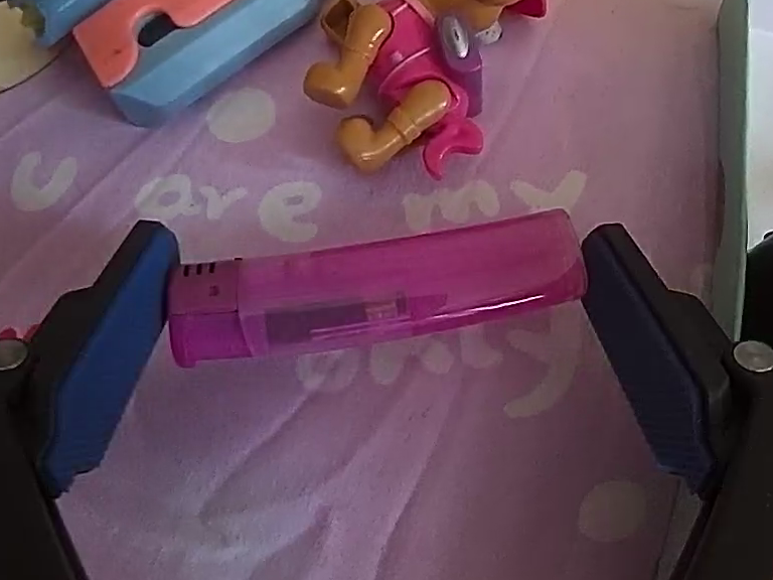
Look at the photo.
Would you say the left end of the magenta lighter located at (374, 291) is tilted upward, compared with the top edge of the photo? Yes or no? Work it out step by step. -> Ends: left (167, 320); right (579, 245)
Result: no
